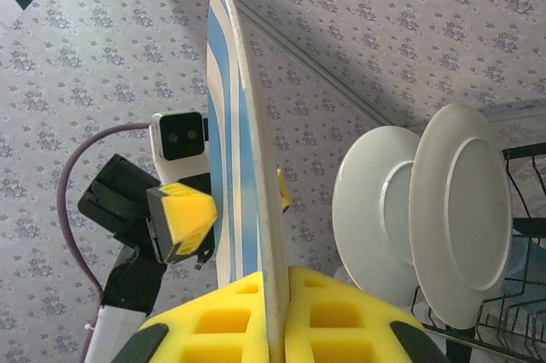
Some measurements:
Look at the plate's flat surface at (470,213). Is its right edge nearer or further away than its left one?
Further away.

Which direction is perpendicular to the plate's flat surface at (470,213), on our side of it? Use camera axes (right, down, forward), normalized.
[0.59, -0.01, -0.80]

